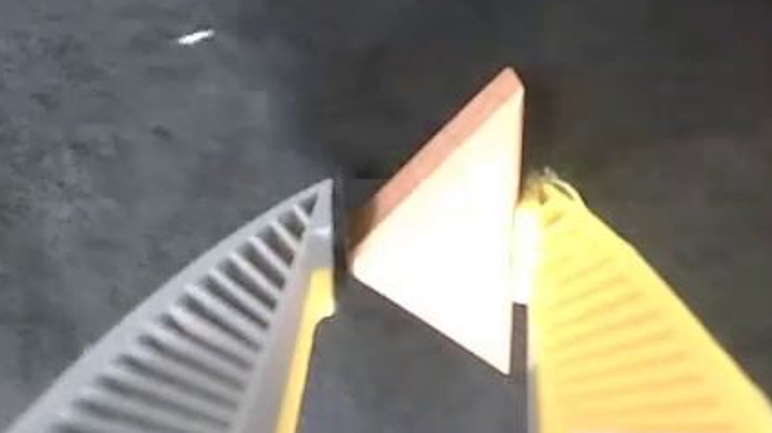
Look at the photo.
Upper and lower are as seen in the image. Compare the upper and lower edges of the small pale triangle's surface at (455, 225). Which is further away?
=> The lower edge
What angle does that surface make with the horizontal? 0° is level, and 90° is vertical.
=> 11°
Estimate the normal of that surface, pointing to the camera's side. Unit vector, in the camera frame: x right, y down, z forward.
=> (0.04, 0.46, -0.89)
